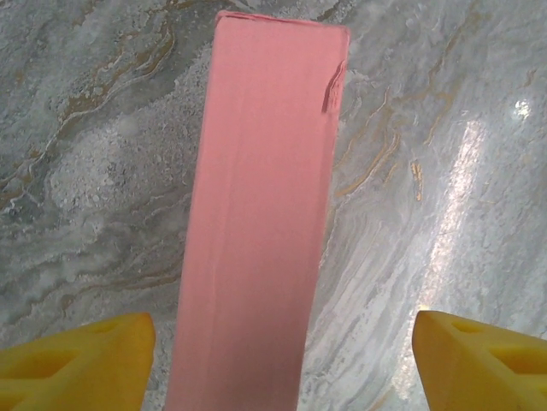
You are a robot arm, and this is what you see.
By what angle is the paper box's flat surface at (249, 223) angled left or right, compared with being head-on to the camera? left by 5 degrees
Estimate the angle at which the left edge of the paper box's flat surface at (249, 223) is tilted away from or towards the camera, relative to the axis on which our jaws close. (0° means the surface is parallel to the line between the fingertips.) 0 degrees
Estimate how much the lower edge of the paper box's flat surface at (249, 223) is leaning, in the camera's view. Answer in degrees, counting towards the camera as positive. -4
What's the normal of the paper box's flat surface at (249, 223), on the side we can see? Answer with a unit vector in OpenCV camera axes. x=-0.02, y=0.02, z=-1.00
